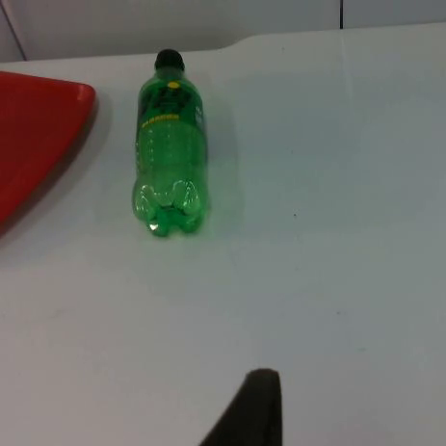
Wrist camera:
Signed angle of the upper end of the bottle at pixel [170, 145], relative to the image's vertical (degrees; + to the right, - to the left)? 2
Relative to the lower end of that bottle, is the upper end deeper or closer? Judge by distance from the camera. Deeper.
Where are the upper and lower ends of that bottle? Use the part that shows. [173, 49] and [168, 235]
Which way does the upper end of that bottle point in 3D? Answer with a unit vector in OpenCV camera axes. (-0.02, -0.81, 0.59)
